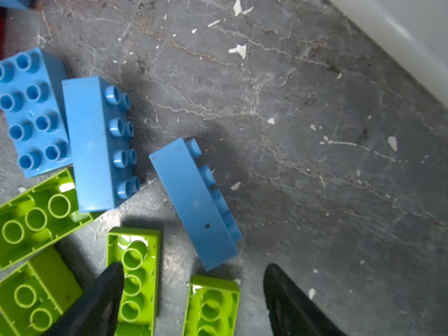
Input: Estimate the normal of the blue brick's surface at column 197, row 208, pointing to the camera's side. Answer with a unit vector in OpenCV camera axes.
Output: [0.08, 0.11, -0.99]
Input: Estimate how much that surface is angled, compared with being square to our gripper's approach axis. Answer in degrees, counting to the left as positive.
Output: 5
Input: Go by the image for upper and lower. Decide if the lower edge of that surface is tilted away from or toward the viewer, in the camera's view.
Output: away from the viewer
